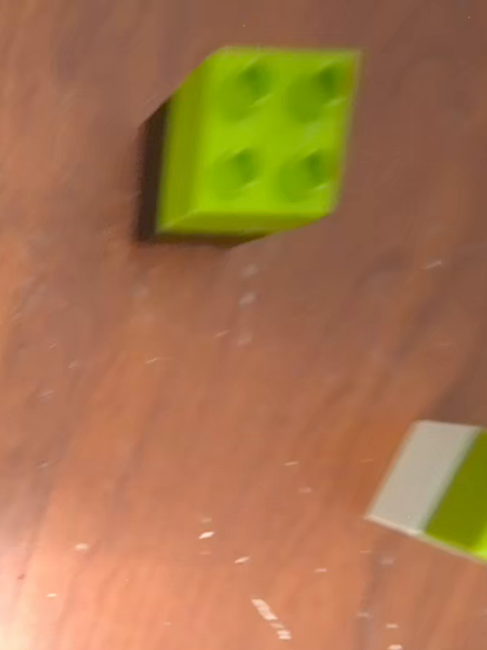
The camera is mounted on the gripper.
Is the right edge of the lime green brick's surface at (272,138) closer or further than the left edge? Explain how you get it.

Normal (right, down, forward): (0.44, -0.04, -0.90)
Result: Further

